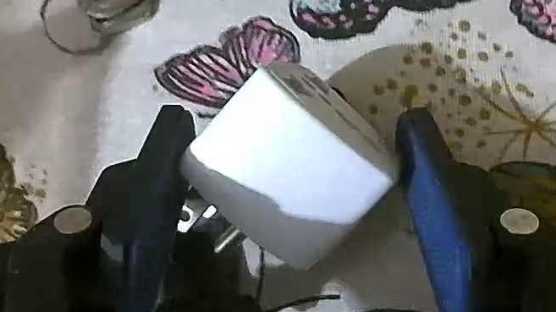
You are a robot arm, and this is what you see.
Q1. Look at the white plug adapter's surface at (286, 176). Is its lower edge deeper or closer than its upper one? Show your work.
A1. Normal (right, down, forward): x=-0.07, y=0.41, z=-0.91
Result: Deeper

